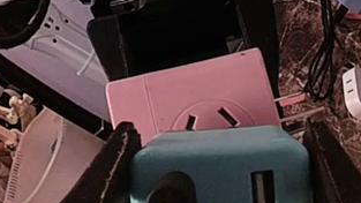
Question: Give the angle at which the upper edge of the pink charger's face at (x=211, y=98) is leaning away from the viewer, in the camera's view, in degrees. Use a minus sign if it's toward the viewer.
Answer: 3

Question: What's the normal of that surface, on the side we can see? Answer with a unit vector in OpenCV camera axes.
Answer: (-0.10, -0.05, -0.99)

